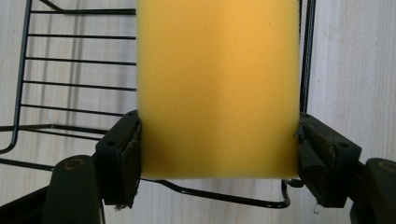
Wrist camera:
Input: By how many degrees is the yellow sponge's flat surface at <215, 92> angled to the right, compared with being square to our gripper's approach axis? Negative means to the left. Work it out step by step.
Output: Normal (right, down, forward): (-0.05, 0.06, -1.00)
Fingers: (0.00, -0.30, 0.95)
Result: -3
